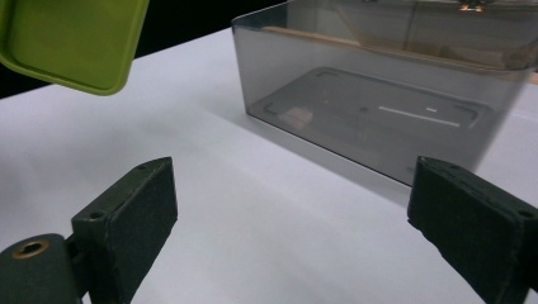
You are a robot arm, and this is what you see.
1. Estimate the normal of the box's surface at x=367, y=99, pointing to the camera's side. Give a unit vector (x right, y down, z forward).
x=-0.67, y=0.51, z=-0.54
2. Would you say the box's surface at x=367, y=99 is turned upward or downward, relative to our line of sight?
Down.
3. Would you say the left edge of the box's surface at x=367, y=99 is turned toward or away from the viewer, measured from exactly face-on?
Away.
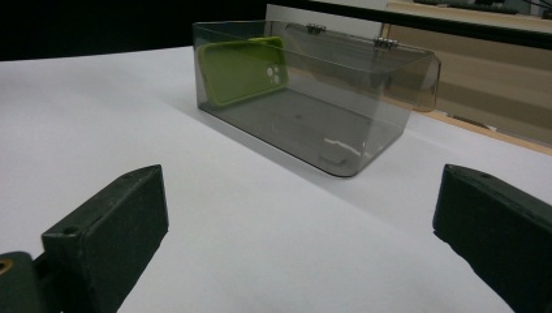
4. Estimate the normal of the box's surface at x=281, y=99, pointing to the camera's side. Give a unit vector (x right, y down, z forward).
x=-0.63, y=0.37, z=-0.68
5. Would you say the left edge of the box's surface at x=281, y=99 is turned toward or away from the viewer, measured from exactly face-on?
Away.
